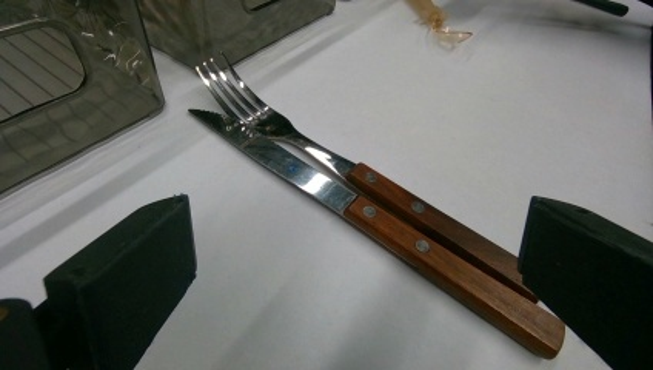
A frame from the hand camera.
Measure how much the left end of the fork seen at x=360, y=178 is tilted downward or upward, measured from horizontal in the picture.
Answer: 32 deg up
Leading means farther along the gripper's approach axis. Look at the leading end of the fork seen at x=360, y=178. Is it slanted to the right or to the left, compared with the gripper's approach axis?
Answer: left
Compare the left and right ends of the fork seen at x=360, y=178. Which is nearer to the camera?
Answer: right
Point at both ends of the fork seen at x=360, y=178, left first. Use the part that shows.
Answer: x=191, y=74 and x=543, y=291
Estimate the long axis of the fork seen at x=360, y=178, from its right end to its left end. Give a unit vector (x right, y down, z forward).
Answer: (-0.78, -0.51, 0.35)
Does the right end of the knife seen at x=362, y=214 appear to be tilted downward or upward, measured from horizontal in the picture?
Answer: down
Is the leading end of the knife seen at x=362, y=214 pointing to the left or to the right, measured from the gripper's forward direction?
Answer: left
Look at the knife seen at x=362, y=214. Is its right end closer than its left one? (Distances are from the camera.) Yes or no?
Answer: yes
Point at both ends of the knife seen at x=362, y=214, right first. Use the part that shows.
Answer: x=563, y=344 and x=193, y=105
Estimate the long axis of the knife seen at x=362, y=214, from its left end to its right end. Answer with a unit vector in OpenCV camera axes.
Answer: (0.80, 0.51, -0.33)
